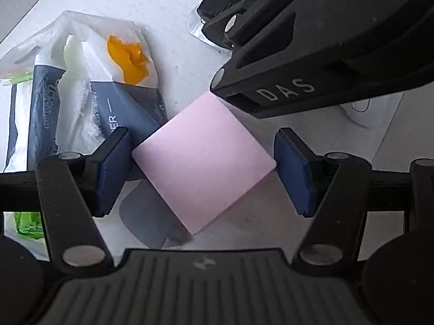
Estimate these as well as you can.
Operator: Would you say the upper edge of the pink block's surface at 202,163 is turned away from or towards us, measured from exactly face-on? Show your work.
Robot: Normal (right, down, forward): x=-0.09, y=-0.30, z=-0.95
Result: Away.
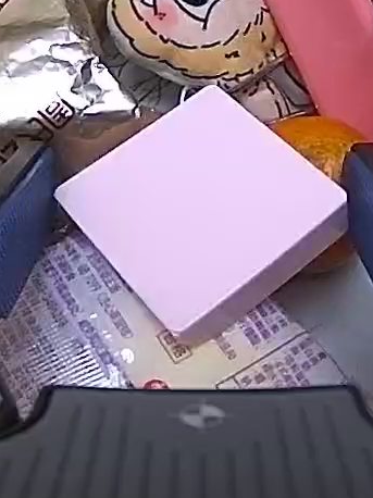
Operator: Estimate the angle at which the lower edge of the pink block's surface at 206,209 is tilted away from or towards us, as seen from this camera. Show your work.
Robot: Normal (right, down, forward): x=-0.11, y=-0.44, z=-0.89
Result: 29 degrees towards.
